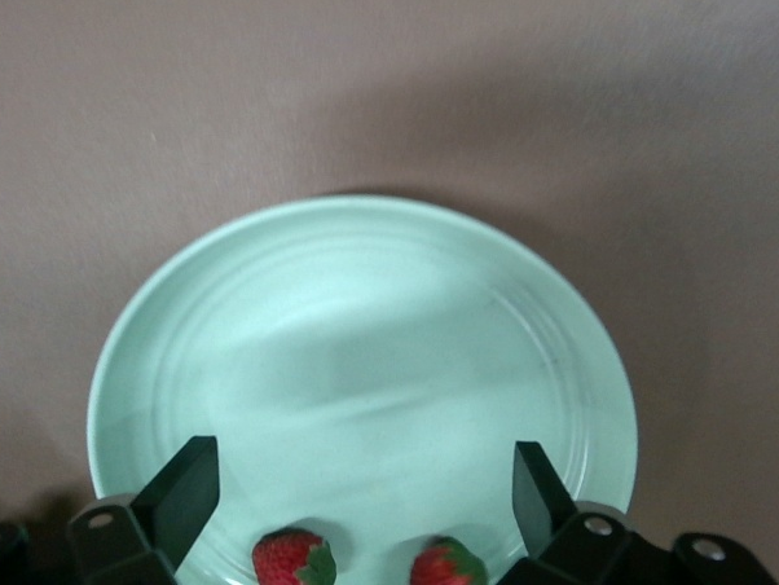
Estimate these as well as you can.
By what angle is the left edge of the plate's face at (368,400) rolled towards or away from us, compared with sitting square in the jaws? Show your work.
Normal (right, down, forward): [-0.04, 0.29, -0.96]
Line between the fingertips: [1.00, -0.02, -0.02]
Result: 1° away
